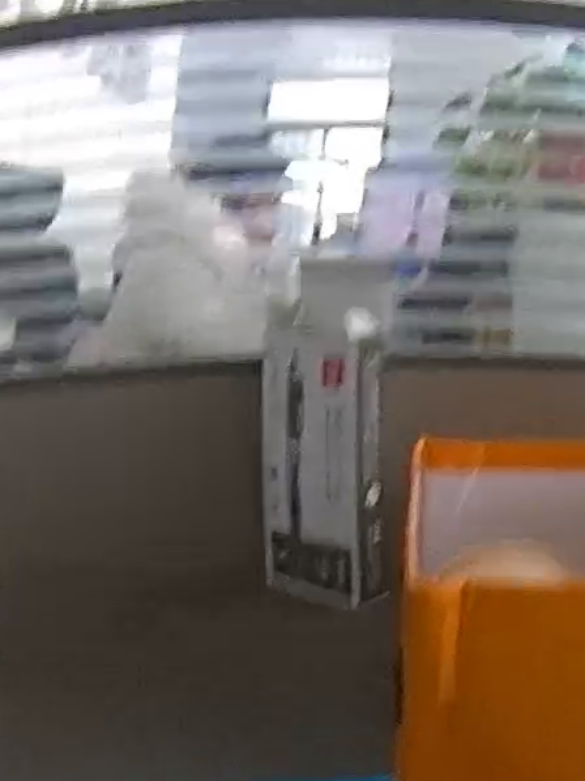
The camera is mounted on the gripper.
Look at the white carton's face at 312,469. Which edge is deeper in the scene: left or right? Left.
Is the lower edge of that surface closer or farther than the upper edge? Farther.
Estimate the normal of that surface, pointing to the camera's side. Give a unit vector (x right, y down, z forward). x=-0.73, y=0.13, z=-0.67
